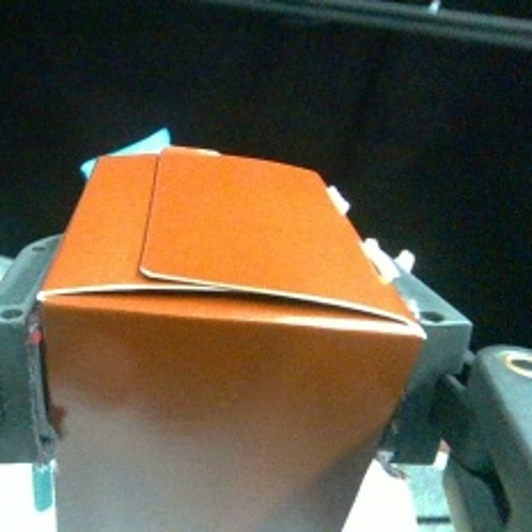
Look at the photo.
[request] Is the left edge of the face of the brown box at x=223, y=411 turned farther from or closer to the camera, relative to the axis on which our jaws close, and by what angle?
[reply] 2° farther
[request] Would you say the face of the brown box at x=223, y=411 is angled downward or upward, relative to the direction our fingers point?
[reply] Down
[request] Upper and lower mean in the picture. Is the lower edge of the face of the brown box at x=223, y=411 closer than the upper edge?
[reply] No
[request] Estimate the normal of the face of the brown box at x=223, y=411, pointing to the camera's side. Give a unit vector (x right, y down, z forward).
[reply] [0.16, 0.46, -0.87]
